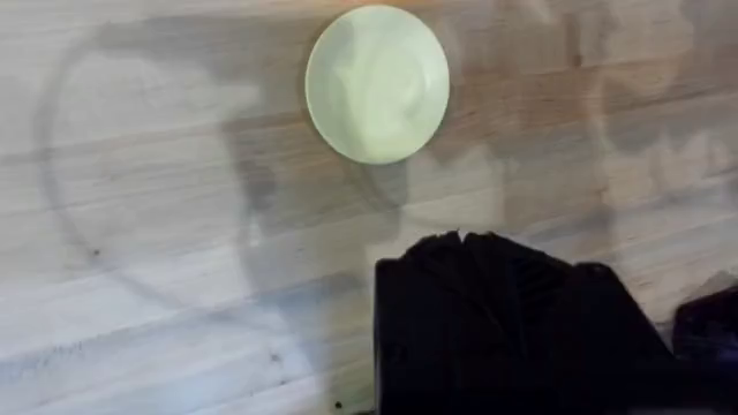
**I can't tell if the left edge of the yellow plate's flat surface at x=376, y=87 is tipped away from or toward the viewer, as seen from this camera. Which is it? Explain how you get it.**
Normal (right, down, forward): x=0.27, y=0.27, z=-0.93
Result: toward the viewer

